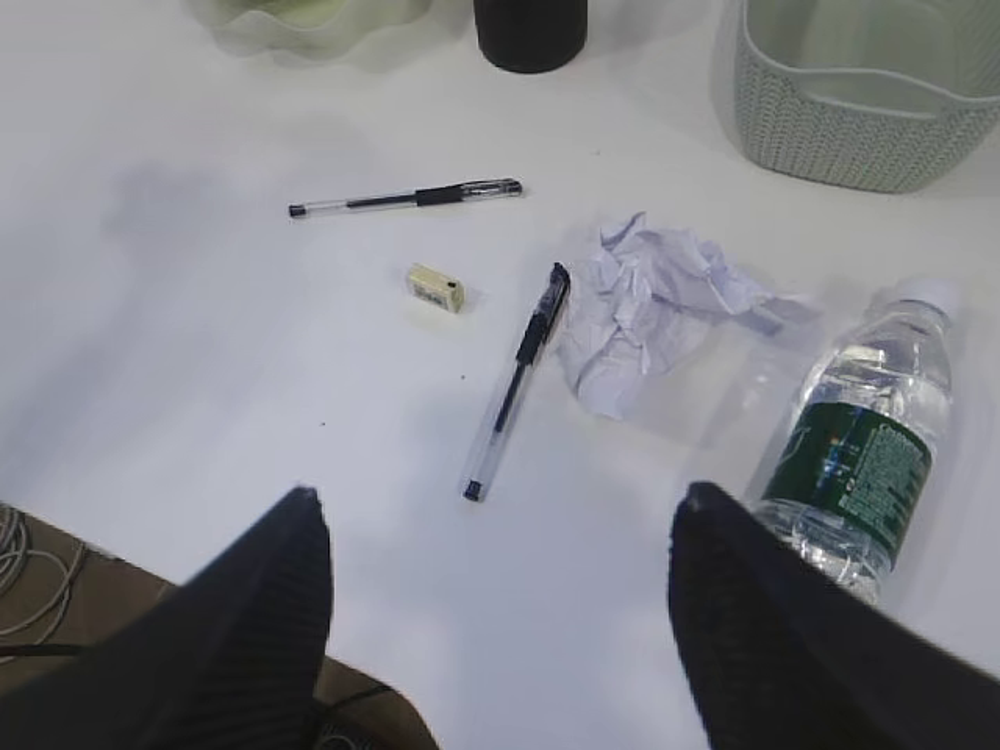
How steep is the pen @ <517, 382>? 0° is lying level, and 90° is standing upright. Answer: 5 degrees.
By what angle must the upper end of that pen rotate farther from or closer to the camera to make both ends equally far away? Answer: Turn it closer to the camera by 18 degrees.
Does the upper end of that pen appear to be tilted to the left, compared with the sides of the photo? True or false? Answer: False.
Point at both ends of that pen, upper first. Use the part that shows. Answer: <564, 266> and <470, 500>
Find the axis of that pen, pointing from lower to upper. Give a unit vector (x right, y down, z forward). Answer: (0.36, -0.88, 0.30)
